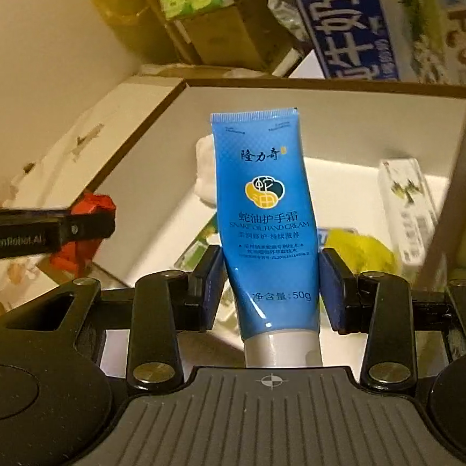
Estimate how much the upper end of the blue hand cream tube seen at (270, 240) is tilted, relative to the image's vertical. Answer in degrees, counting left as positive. 7
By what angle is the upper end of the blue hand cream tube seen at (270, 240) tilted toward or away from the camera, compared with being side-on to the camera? away from the camera by 4°
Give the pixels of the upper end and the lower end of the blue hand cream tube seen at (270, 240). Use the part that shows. (253, 108) and (287, 370)
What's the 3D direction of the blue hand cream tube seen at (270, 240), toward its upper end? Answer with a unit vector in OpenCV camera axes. x=-0.11, y=-0.99, z=0.09
